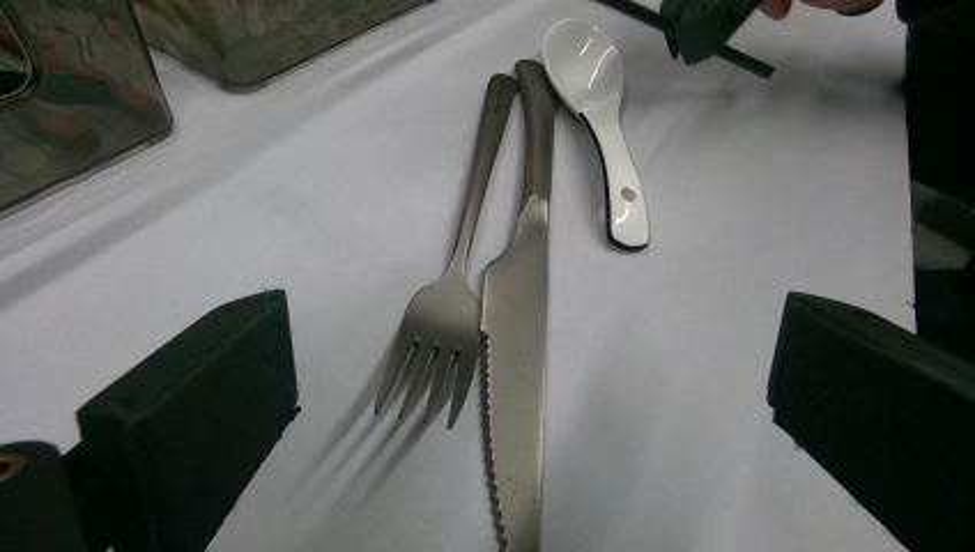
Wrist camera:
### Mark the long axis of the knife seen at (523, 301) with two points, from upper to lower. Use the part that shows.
(546, 61) and (500, 550)

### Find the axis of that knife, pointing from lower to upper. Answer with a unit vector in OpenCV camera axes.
x=0.12, y=-0.78, z=0.62

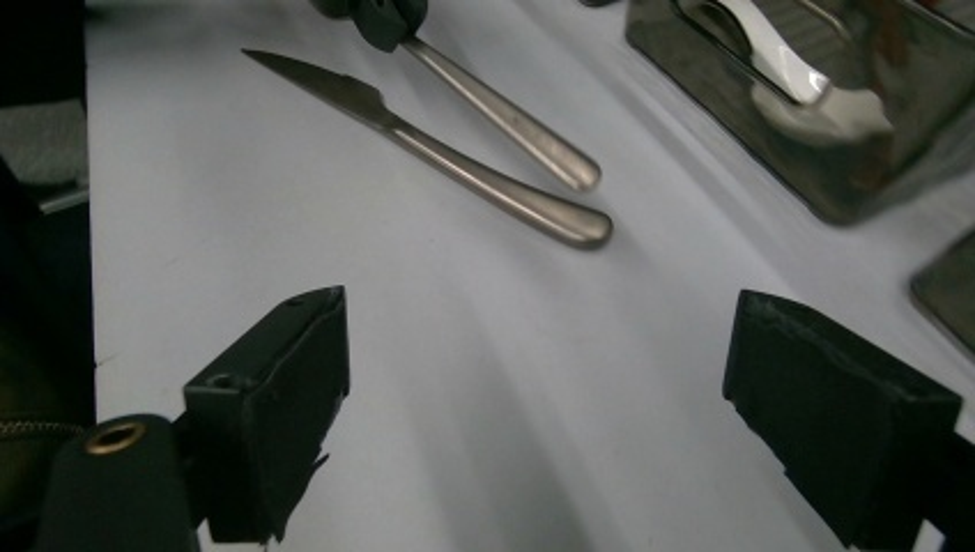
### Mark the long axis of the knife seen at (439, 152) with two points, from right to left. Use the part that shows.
(602, 249) and (249, 39)

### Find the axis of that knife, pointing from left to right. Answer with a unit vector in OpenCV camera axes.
x=0.75, y=0.52, z=-0.41

